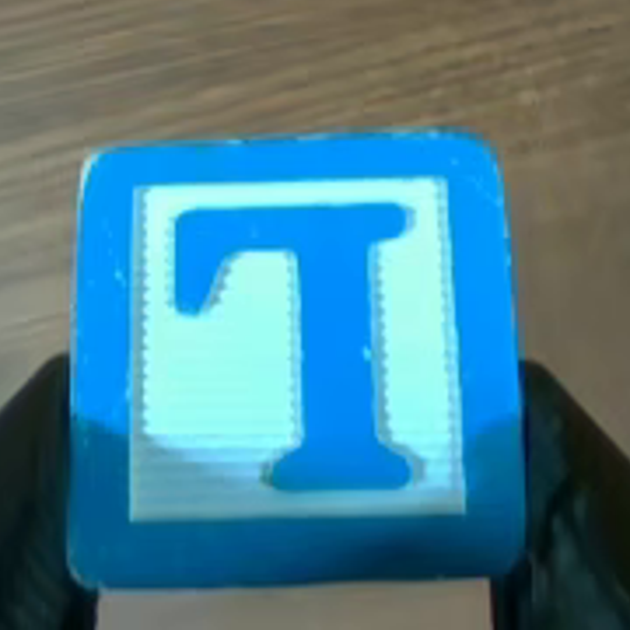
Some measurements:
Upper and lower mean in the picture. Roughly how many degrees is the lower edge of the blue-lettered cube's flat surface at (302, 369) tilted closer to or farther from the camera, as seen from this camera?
Farther by 2°
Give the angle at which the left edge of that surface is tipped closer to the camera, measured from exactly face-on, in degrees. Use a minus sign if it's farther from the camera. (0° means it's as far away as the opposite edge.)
-2
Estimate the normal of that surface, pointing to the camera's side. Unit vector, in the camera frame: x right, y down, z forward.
[-0.02, 0.00, -1.00]
